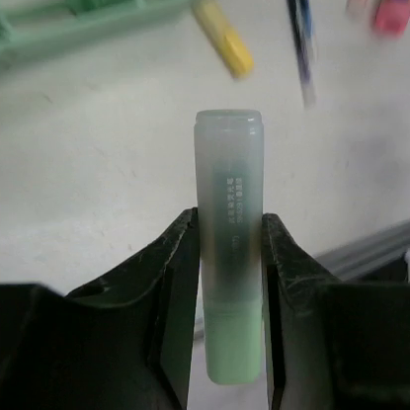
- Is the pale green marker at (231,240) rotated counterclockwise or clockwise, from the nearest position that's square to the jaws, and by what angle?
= 1 degree CW
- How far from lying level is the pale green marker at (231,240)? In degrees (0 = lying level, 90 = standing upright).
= 10 degrees
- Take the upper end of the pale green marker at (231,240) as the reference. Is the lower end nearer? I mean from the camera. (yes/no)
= No
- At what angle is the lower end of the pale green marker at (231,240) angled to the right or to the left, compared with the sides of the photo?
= 0 degrees
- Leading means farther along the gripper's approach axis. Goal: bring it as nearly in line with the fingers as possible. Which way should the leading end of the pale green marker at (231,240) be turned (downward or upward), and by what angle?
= Turn it 56 degrees down
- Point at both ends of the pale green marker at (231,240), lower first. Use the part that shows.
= (232,383) and (231,110)
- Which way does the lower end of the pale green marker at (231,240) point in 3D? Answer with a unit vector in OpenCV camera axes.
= (0.03, 0.93, 0.36)
